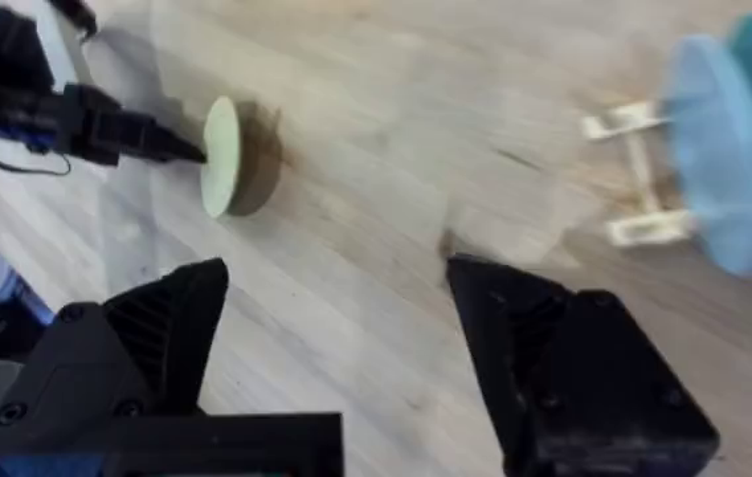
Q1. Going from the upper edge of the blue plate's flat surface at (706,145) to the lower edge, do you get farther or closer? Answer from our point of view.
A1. Farther

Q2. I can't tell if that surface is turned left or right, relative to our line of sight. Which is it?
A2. Left

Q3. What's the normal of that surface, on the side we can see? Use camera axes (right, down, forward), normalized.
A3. x=-0.93, y=0.16, z=0.32

